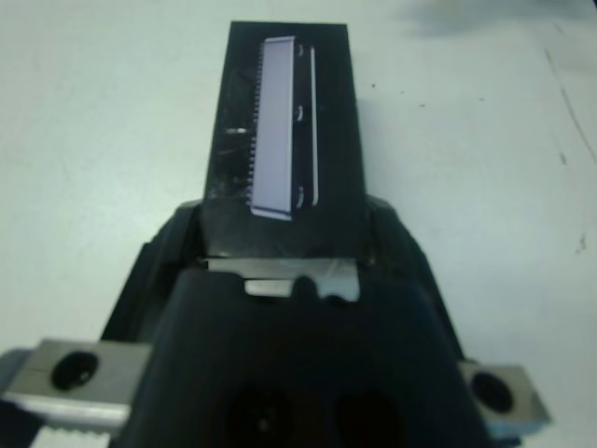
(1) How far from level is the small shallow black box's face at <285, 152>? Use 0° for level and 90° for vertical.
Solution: 9°
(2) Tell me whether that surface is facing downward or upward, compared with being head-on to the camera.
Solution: Up
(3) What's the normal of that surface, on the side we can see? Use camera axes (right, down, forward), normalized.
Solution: (0.02, -0.37, -0.93)
